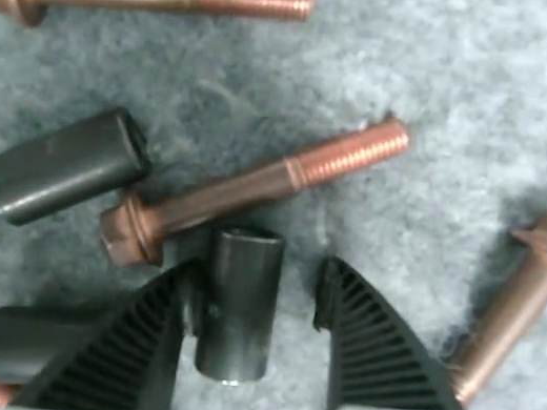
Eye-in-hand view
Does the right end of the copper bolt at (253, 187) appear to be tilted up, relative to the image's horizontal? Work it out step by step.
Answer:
Ends: right (407, 132); left (103, 241)
Result: Yes
